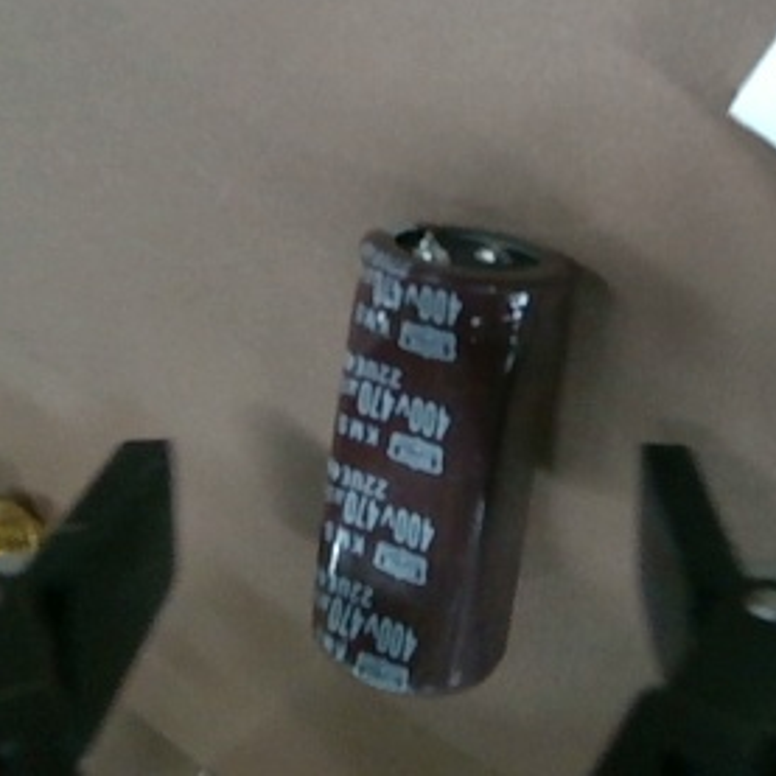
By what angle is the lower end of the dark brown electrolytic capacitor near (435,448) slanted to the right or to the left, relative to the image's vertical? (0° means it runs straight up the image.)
Left by 9°
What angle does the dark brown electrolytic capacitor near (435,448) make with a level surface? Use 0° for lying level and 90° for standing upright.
1°
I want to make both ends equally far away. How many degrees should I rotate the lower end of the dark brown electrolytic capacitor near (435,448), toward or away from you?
Turn it toward me by 24°
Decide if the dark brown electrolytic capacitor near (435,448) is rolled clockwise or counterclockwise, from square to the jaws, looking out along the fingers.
CW
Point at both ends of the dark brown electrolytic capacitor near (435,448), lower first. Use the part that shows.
(397,692) and (469,230)
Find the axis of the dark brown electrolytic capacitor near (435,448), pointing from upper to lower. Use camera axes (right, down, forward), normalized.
(-0.13, 0.93, 0.35)
